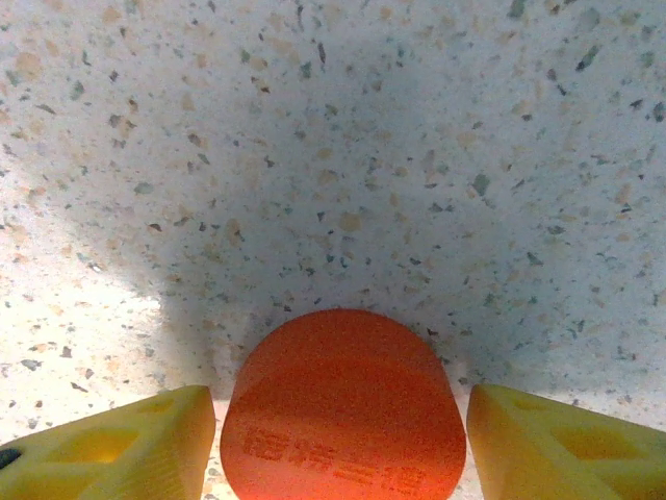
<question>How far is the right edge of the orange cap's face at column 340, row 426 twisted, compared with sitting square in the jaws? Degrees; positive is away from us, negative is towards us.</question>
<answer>0</answer>
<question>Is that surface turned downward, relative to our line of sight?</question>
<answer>Yes.</answer>
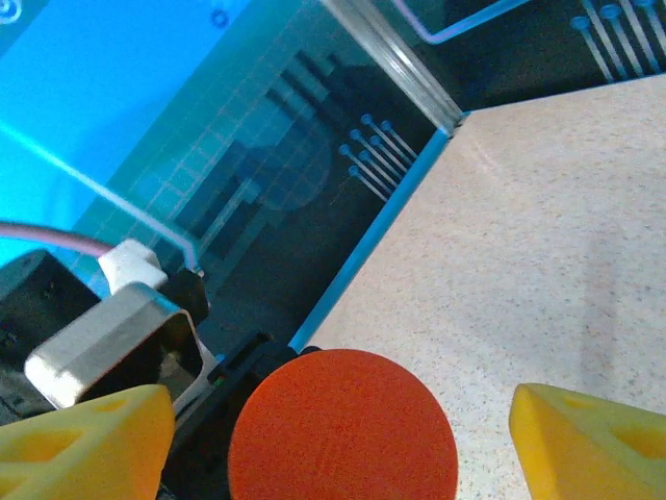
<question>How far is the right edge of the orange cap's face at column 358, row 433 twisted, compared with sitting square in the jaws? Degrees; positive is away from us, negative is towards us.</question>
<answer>2</answer>
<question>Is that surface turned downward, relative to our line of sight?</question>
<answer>No.</answer>
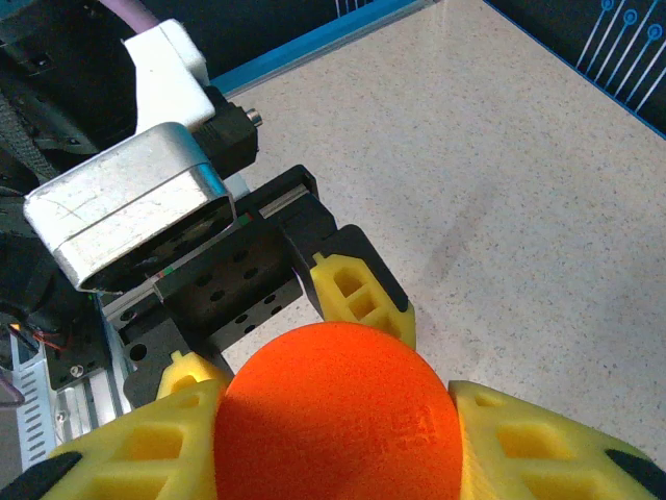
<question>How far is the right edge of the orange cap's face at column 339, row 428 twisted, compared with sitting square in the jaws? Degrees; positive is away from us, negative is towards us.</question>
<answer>0</answer>
